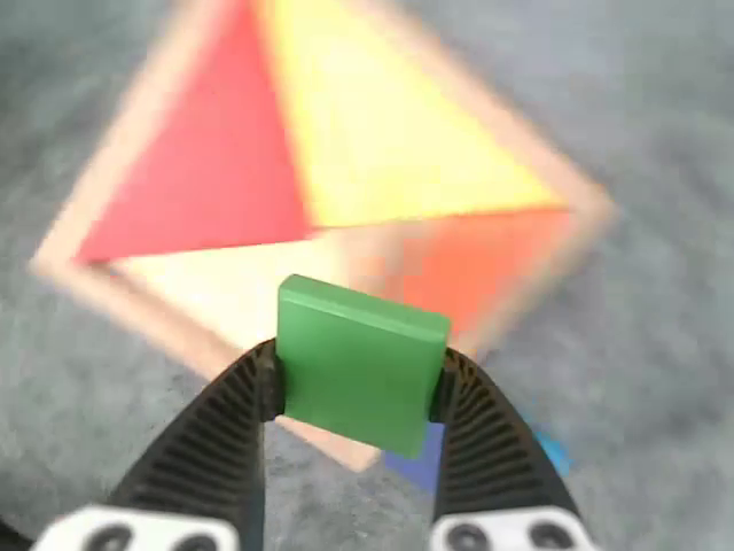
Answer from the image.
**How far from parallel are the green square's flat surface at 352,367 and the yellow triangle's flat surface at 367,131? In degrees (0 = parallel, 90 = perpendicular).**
14°.

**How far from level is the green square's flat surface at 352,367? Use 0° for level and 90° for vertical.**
17°.

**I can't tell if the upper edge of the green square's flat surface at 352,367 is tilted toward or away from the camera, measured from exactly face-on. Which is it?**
Toward.

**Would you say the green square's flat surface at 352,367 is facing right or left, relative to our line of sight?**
Left.

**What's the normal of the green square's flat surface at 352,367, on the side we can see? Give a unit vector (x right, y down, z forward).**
(-0.24, 0.44, -0.87)

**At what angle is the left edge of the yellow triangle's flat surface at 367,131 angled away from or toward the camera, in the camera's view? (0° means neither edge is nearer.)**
1° away.

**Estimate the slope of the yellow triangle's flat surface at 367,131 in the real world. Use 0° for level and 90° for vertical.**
3°.

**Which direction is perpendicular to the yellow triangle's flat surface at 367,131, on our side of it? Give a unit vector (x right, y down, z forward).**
(-0.02, 0.35, -0.94)

